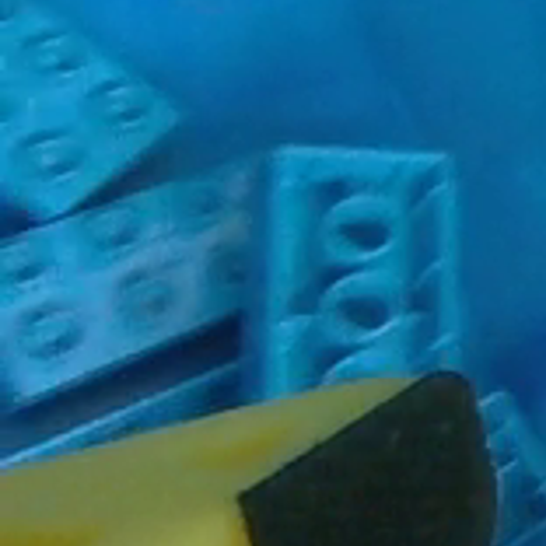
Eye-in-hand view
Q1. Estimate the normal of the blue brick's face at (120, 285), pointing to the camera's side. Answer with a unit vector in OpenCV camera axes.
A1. (0.04, -0.34, -0.94)

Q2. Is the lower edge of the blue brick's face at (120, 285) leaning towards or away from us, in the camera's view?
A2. towards

